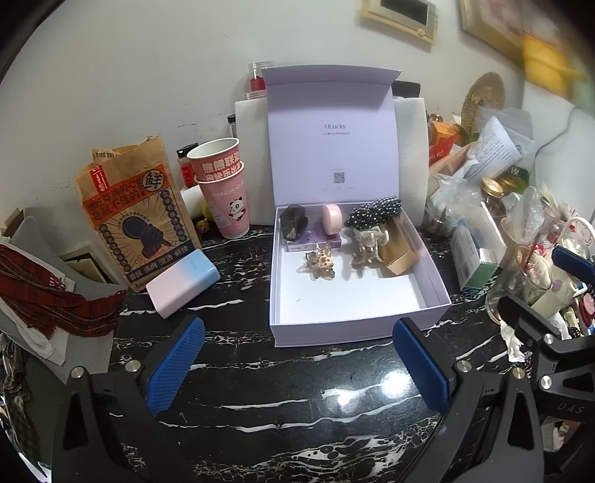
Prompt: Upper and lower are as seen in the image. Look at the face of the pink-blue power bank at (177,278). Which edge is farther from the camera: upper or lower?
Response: Upper

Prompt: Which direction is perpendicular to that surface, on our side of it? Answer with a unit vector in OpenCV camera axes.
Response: x=-0.04, y=-0.71, z=-0.70

